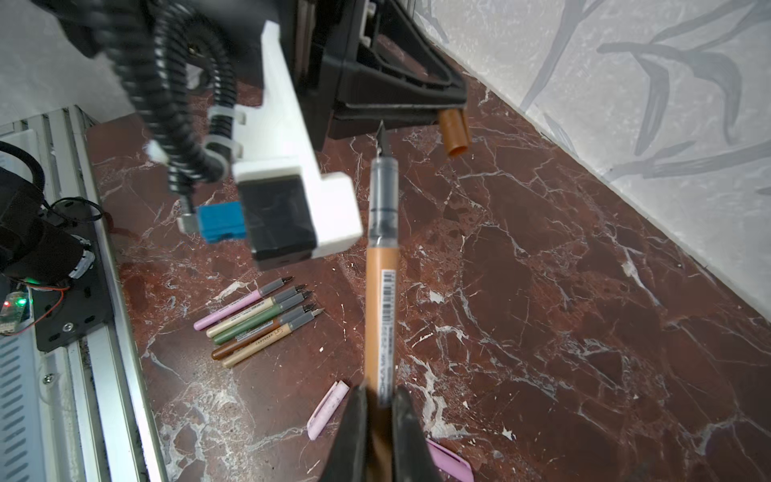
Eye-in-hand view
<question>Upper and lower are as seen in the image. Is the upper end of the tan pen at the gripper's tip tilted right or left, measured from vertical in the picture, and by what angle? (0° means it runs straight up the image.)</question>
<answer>1 degree right.</answer>
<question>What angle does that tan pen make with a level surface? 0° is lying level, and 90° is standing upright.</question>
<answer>22 degrees.</answer>
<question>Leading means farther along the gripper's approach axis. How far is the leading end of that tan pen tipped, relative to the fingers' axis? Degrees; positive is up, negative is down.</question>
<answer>57</answer>
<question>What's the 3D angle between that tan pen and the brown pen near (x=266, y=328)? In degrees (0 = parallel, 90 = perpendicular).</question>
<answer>63 degrees.</answer>
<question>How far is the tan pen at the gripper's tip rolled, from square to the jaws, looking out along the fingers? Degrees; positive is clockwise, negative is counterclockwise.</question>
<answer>2</answer>
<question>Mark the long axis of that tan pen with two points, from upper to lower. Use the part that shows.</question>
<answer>(x=385, y=122) and (x=377, y=481)</answer>
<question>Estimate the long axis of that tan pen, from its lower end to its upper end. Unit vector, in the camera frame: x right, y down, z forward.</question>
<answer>x=0.02, y=-0.99, z=0.12</answer>
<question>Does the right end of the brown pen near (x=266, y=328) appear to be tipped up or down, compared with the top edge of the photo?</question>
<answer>Up.</answer>
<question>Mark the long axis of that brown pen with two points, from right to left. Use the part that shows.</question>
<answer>(x=313, y=303) and (x=211, y=357)</answer>
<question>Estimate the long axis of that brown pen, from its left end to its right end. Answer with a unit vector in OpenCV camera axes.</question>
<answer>x=0.87, y=-0.40, z=0.29</answer>
